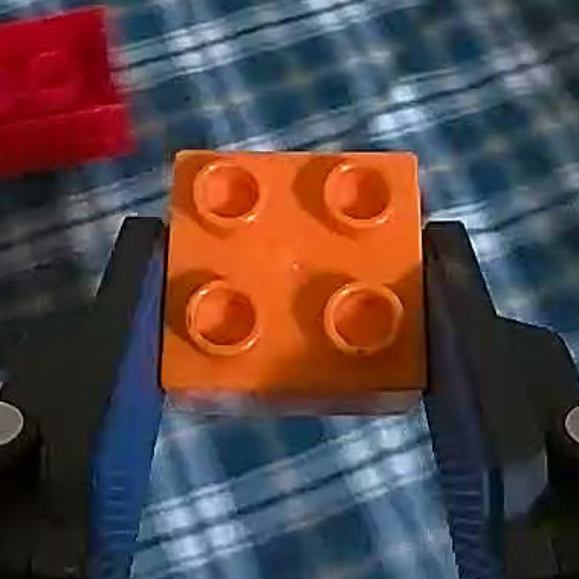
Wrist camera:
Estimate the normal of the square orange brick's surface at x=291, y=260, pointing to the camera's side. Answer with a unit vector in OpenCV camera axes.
[-0.02, -0.28, -0.96]

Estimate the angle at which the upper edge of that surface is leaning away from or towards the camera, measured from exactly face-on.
away by 18 deg

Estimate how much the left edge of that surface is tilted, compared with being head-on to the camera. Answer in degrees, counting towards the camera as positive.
-1

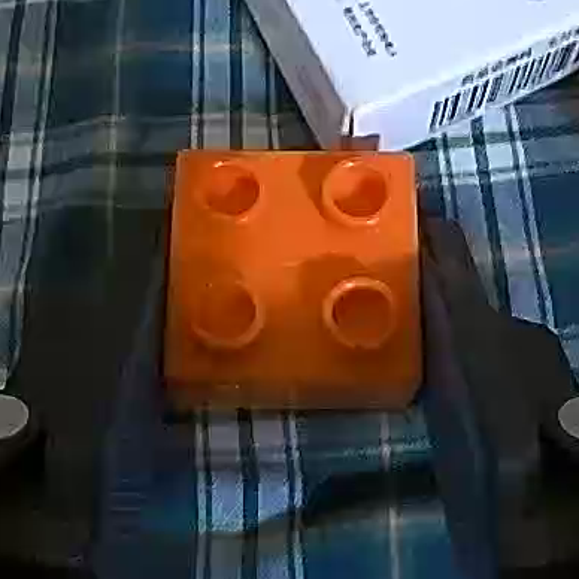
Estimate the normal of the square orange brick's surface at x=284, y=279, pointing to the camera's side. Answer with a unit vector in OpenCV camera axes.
[-0.02, -0.13, -0.99]

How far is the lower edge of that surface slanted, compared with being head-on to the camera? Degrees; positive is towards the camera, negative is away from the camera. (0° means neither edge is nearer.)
8

